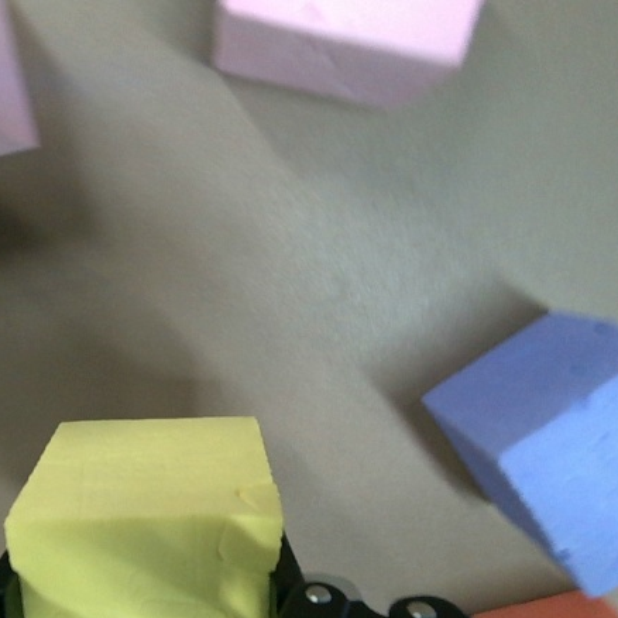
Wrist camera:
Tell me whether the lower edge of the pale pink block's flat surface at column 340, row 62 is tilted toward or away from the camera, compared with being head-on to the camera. Away from the camera.
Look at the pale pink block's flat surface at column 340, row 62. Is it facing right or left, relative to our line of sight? Left.
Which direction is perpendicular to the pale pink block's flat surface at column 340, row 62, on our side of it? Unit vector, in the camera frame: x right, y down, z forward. (-0.25, 0.96, 0.09)
